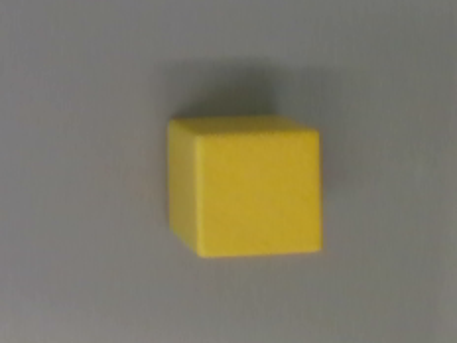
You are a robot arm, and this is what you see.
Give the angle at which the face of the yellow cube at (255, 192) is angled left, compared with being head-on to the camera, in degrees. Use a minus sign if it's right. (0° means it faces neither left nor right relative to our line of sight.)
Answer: -18
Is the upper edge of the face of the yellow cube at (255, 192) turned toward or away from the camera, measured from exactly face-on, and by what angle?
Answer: 11 deg toward
